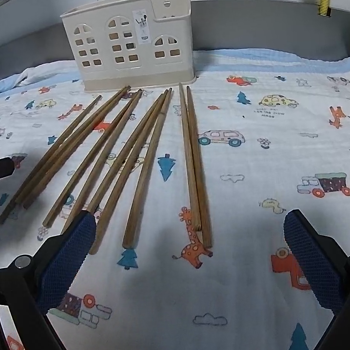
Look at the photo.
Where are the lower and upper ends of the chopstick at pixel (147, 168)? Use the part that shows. (127, 249) and (170, 88)
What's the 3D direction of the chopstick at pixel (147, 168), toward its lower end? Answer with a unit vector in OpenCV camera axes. [-0.12, 0.77, -0.63]
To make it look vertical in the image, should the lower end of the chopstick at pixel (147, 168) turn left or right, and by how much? turn it 15 deg right
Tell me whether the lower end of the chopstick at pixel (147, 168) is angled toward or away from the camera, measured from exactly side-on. toward the camera
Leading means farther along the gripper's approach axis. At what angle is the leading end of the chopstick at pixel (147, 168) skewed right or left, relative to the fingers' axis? 6 deg right
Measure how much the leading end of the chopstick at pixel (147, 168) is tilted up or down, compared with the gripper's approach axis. 29 deg up
